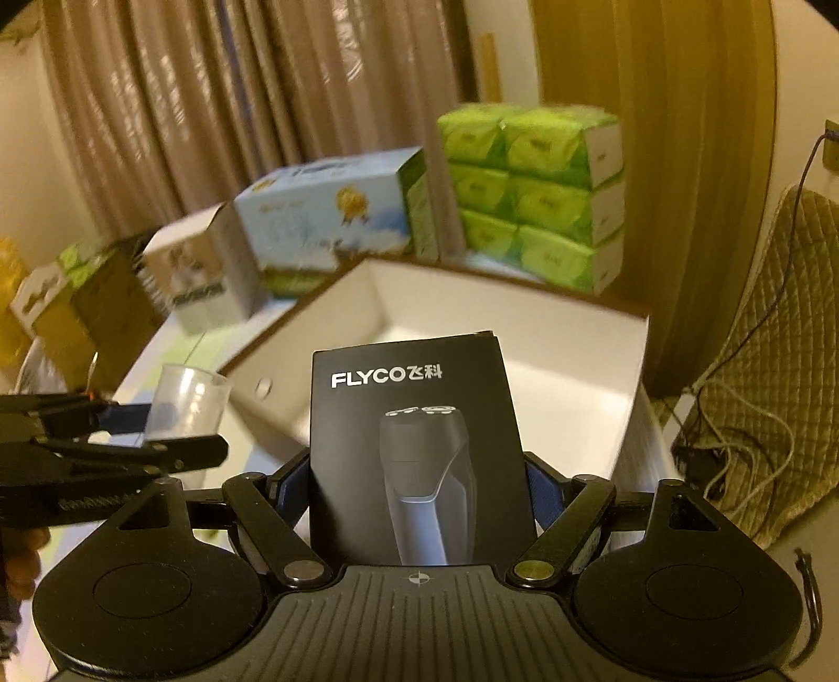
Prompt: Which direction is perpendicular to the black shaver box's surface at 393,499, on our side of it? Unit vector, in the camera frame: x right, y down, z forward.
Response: (-0.06, -0.56, -0.82)

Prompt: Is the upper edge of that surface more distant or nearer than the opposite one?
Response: More distant

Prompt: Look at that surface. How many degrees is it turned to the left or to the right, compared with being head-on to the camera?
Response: To the left by 7°

